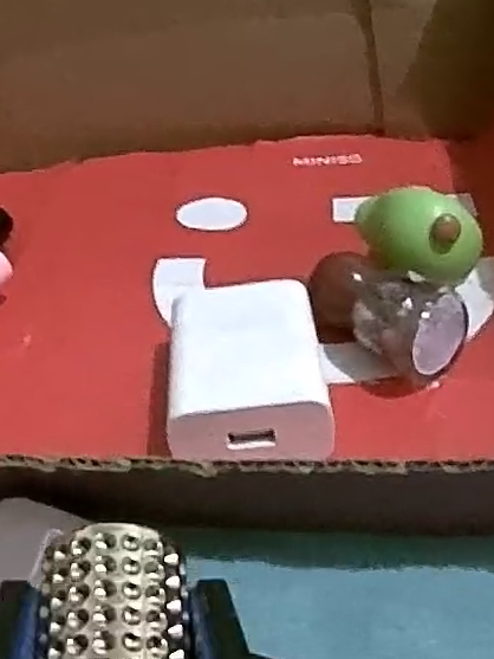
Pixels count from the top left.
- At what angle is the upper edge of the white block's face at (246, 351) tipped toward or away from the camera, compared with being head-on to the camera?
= 50° away
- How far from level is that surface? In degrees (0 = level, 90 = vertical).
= 2°
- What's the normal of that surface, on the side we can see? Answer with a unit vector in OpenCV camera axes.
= [-0.10, -0.78, -0.62]
